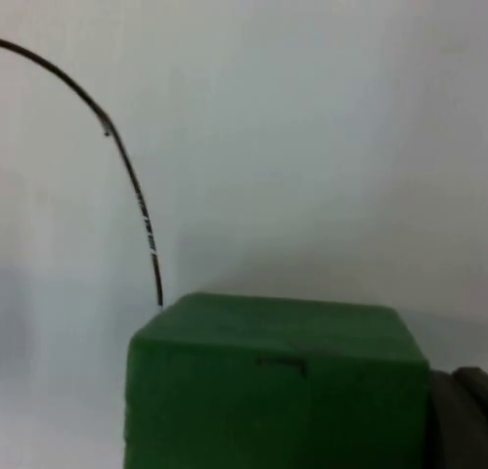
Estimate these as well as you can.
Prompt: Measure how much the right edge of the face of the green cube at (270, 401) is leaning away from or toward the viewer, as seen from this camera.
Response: 5° toward the viewer.

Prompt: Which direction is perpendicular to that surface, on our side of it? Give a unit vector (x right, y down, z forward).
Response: [-0.12, 0.01, -0.99]

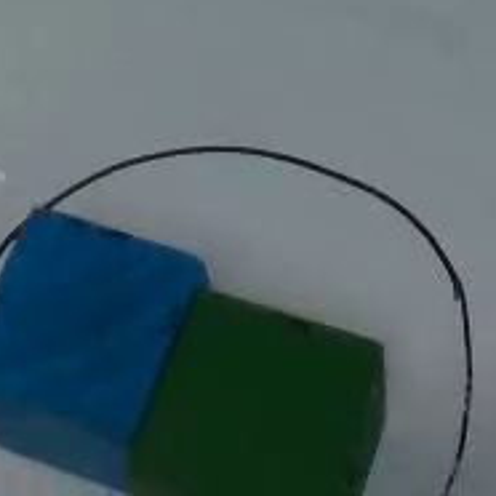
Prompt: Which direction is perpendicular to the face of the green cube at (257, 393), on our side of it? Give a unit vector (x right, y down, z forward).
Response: [-0.09, -0.43, -0.90]

